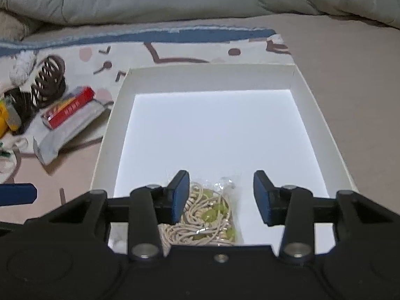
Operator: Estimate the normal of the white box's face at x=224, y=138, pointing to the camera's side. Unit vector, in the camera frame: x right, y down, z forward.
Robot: x=-0.02, y=-0.61, z=-0.79
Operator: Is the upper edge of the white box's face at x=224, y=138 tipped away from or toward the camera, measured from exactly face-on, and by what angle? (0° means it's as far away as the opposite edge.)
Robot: Away by 40 degrees.
